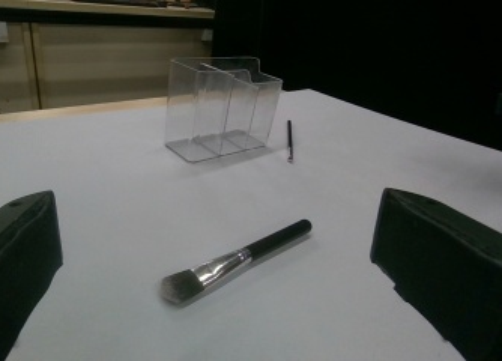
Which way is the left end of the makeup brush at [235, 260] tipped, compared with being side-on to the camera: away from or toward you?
Toward
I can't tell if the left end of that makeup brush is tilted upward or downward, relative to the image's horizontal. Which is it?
Down
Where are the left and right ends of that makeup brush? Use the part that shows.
[162, 297] and [310, 223]
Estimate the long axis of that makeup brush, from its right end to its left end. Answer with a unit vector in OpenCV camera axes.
(-0.70, 0.24, -0.67)
